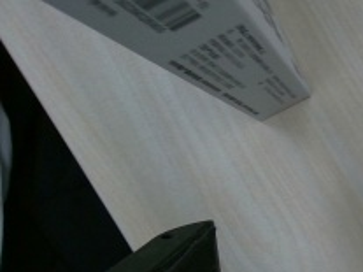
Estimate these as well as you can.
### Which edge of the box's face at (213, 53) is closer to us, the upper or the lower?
Upper.

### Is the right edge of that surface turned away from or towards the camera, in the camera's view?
Away.

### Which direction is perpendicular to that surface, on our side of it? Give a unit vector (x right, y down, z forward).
x=0.26, y=0.92, z=-0.30

